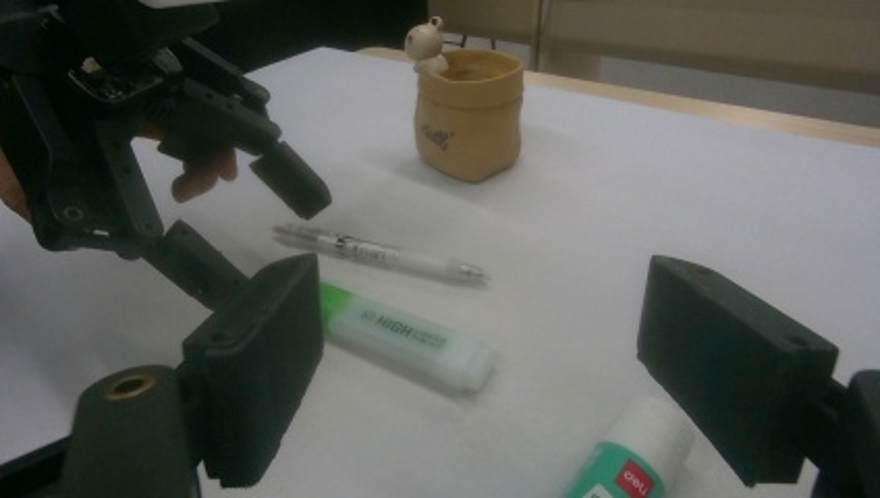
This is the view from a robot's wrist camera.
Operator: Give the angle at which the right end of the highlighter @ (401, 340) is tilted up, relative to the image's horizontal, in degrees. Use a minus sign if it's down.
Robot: -23
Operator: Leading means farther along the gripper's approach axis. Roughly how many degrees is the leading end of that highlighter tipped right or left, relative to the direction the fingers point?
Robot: Left by 62°
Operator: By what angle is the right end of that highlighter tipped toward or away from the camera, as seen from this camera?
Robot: Toward by 25°
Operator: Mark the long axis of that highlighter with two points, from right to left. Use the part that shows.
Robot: (489, 377) and (313, 303)
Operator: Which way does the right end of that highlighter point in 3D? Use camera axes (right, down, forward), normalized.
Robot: [0.88, 0.27, -0.40]
